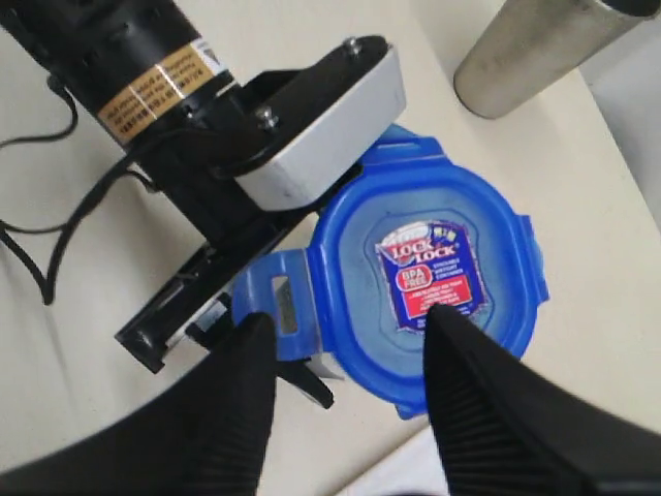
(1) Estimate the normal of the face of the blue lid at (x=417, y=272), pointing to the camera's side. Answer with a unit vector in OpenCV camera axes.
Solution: (0.31, -0.21, -0.93)
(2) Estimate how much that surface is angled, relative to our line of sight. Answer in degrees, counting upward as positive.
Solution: 11
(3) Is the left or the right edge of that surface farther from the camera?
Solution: the right edge
